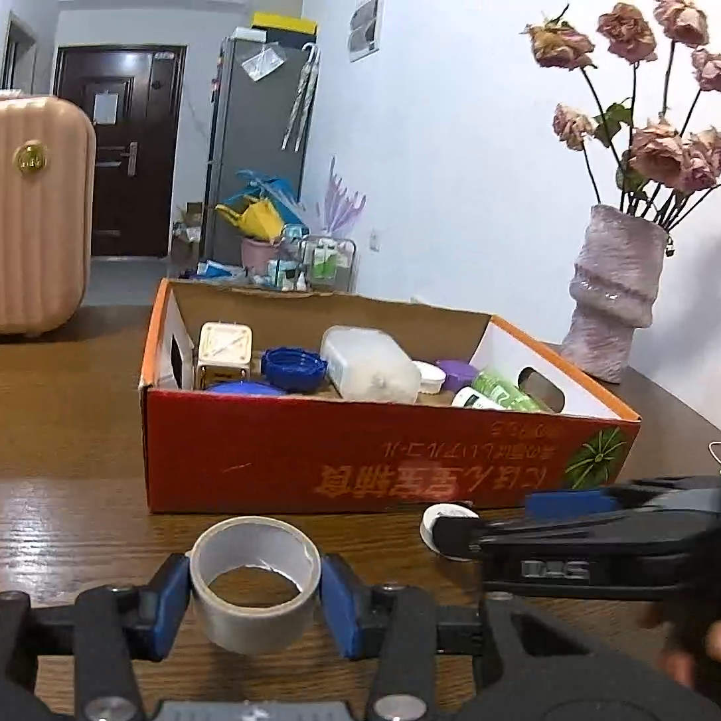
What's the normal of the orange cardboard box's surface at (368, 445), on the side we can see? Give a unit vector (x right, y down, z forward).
(0.30, 0.41, -0.86)
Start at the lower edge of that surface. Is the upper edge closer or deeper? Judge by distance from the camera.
Closer.
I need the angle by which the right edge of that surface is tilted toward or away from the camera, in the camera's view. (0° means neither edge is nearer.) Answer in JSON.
{"direction": "away", "degrees": 21}
